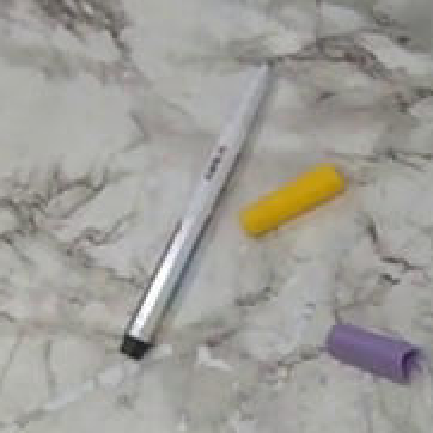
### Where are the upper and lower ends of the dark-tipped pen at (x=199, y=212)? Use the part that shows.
(x=269, y=64) and (x=130, y=356)

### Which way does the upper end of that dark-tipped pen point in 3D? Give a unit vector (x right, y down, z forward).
x=0.42, y=-0.88, z=0.22

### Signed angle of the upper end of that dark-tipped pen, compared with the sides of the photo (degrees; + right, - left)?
25

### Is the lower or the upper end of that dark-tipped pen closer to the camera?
Lower

